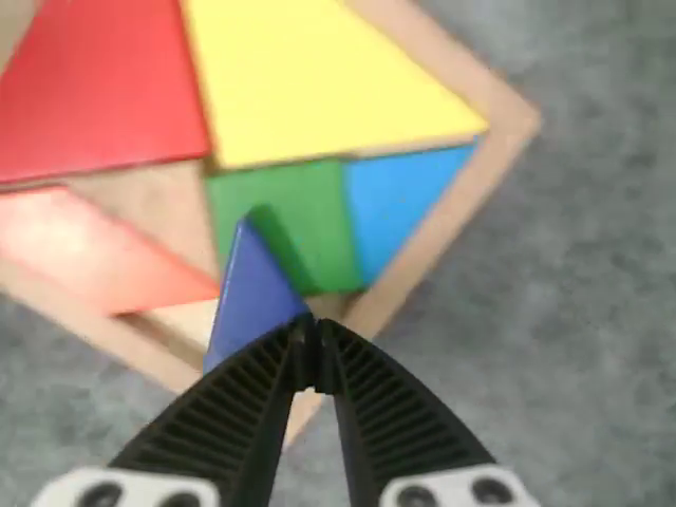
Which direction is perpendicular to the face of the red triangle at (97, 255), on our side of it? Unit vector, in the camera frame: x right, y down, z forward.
[0.00, 0.26, -0.96]
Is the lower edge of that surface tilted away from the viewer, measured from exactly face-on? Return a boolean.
true
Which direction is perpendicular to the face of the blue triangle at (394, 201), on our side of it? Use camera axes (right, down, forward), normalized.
[0.06, 0.25, -0.97]
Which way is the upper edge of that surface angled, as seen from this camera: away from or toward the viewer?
toward
